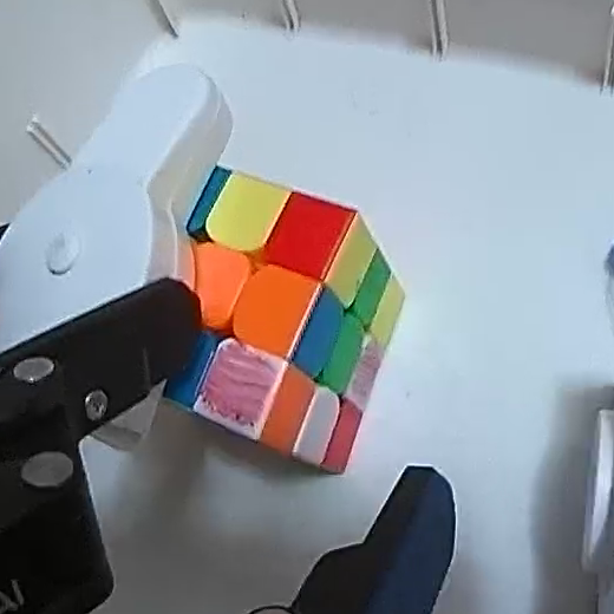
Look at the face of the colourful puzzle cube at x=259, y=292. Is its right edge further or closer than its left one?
Closer
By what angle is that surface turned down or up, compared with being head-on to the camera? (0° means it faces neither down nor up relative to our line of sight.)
24 deg up
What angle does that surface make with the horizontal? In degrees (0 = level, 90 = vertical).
0 deg
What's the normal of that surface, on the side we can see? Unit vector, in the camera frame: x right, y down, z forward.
[-0.32, -0.35, -0.88]
